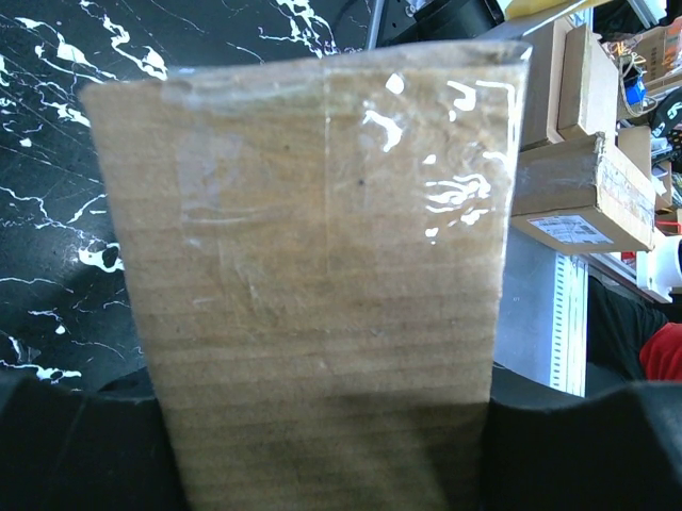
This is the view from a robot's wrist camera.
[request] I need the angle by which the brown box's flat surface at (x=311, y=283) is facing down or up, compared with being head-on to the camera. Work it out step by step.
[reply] Normal (right, down, forward): x=0.05, y=0.34, z=-0.94
Result: down by 24°
